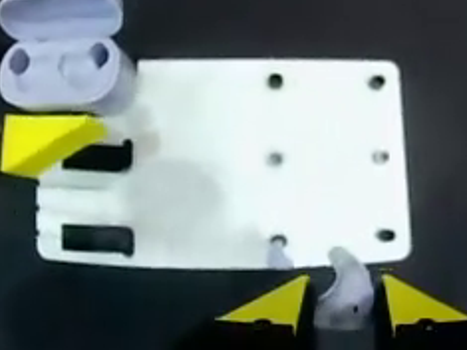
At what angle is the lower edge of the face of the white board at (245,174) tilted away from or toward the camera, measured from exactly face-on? Toward by 5 deg
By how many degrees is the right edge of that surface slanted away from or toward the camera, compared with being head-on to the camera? Toward by 4 deg
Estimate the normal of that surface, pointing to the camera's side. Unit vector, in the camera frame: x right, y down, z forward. [-0.10, -0.08, -0.99]
